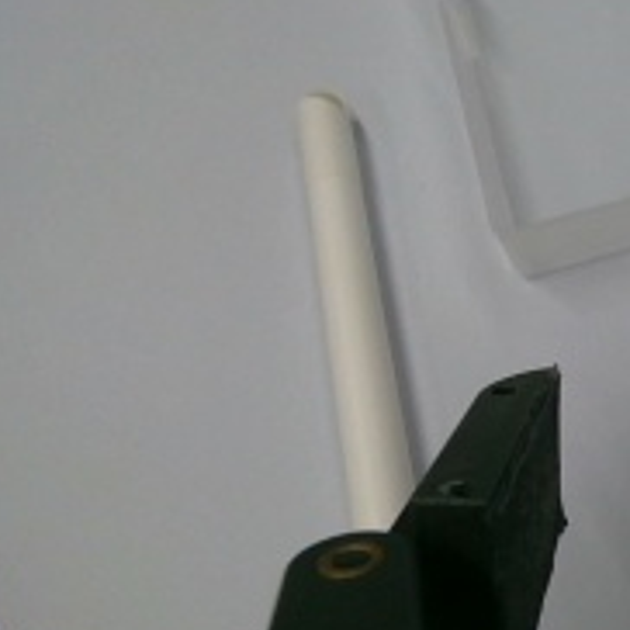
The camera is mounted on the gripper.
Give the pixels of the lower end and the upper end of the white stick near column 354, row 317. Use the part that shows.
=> column 389, row 527 and column 317, row 95
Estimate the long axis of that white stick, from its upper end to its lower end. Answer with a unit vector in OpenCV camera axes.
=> (0.11, 0.87, -0.48)
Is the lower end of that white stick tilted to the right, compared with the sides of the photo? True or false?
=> True
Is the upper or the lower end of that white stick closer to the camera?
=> Lower
